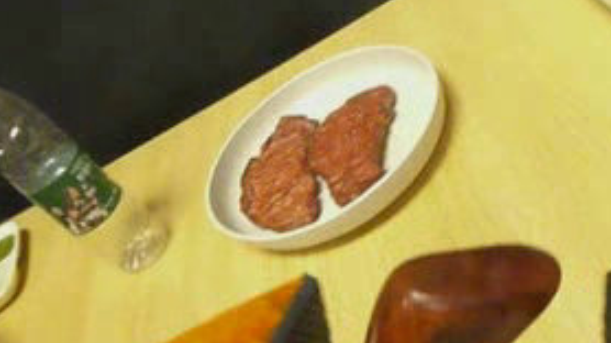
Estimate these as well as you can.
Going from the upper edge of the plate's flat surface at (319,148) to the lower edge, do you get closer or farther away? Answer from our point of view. Closer.
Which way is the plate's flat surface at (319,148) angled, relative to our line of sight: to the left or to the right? To the left.
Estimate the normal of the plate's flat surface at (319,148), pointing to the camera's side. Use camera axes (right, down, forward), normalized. (-0.56, -0.63, -0.54)
